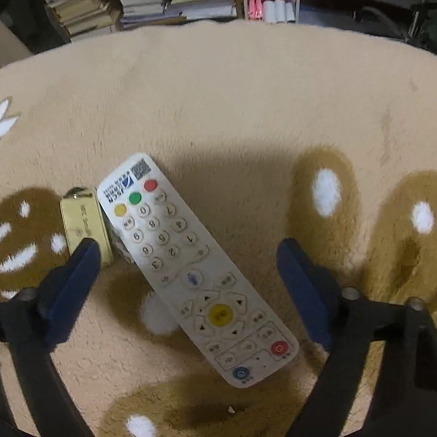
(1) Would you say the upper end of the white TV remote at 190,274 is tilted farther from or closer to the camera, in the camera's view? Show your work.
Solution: Ends: upper 117,164; lower 271,376
Axis, lower to upper (right, down, forward): [-0.61, -0.76, 0.22]
Result: Farther.
